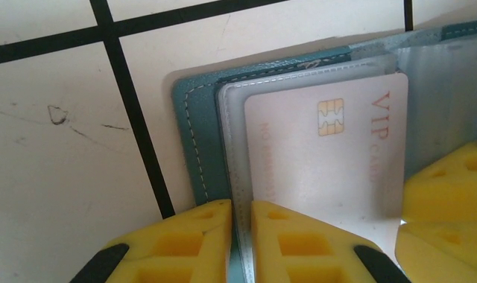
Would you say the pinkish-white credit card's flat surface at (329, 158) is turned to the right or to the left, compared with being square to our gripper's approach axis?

right

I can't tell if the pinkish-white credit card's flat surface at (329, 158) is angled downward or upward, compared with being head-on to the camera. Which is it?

down

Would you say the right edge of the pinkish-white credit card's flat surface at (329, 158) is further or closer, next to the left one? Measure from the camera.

further

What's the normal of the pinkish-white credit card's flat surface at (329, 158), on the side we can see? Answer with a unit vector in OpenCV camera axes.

(0.22, 0.32, -0.92)

